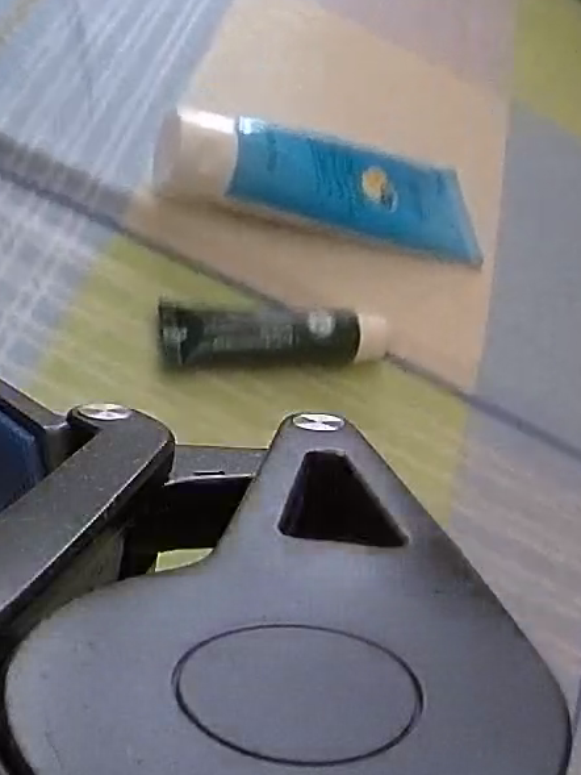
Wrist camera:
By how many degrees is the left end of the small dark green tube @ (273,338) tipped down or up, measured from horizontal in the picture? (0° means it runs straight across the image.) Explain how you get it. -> Ends: left (154,338); right (391,335)
Result: 1 deg down
